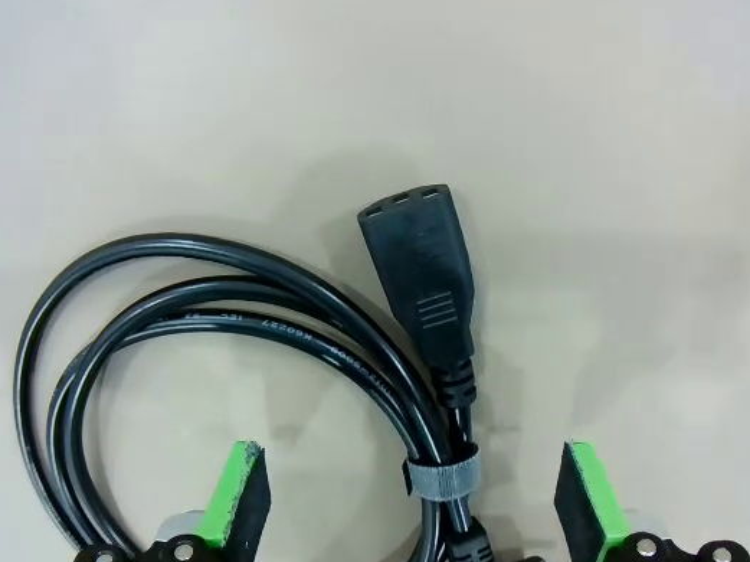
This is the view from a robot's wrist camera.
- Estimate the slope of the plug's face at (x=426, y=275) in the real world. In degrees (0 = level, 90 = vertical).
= 2°
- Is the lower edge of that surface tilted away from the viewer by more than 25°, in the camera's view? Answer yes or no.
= No
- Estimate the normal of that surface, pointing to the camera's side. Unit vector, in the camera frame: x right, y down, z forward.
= (-0.02, 0.30, -0.95)
